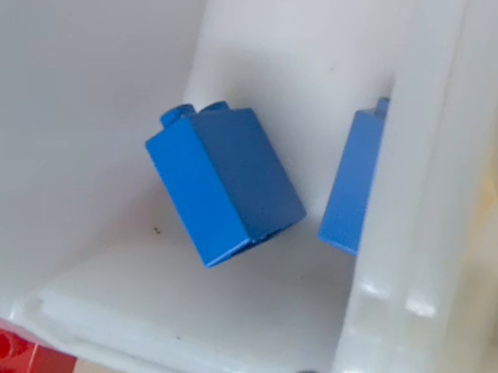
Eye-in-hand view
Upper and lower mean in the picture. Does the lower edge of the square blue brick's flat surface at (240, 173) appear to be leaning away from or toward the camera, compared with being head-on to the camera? toward the camera
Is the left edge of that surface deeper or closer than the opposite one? closer
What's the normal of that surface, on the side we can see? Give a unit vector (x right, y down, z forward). x=0.67, y=-0.46, z=-0.58
